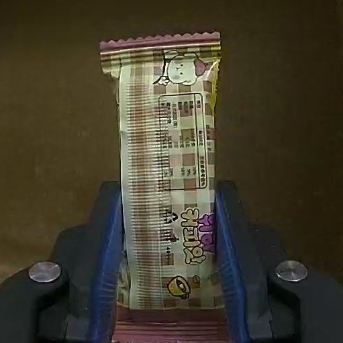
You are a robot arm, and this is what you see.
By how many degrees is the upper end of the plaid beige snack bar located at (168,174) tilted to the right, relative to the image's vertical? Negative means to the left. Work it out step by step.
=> Ends: upper (164,35); lower (172,311)
Result: -2
